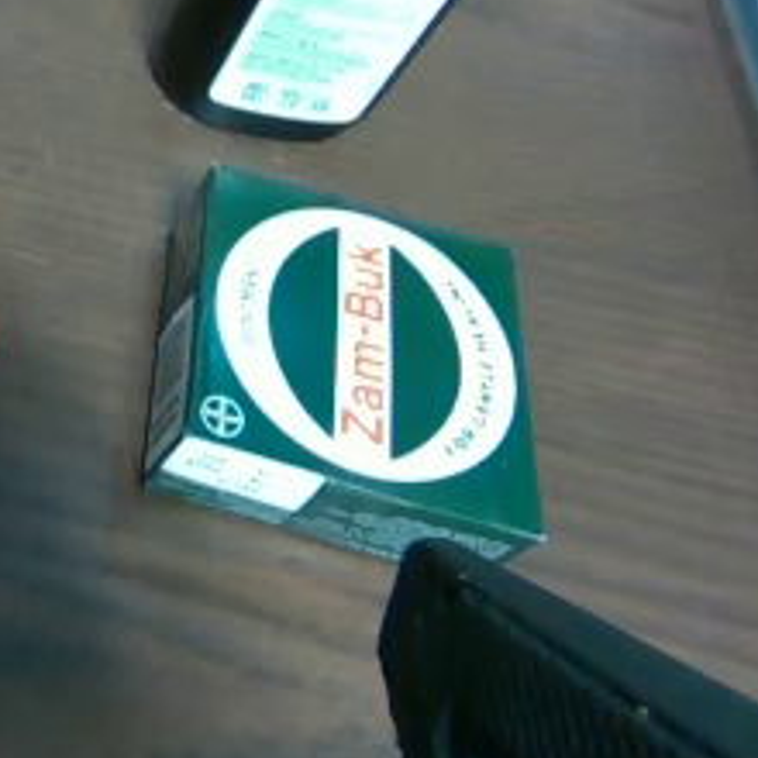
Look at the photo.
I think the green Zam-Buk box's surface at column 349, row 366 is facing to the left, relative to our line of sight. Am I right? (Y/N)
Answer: N
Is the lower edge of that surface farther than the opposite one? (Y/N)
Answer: N
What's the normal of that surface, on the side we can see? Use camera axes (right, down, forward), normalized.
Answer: x=0.46, y=-0.43, z=-0.78
